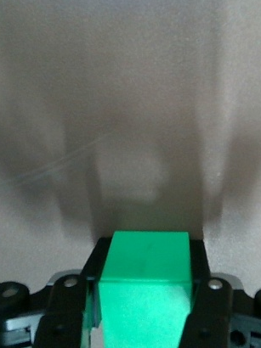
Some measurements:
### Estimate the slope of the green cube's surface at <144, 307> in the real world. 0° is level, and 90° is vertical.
2°

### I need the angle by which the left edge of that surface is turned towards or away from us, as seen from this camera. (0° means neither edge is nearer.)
5° away

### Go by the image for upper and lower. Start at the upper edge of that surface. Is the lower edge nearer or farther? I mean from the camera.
Farther

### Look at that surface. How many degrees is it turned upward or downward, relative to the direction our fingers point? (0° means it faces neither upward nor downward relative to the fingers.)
9° down

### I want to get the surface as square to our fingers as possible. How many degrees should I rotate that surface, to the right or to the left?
0°

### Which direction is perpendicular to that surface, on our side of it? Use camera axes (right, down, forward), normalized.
[-0.12, 0.32, -0.94]

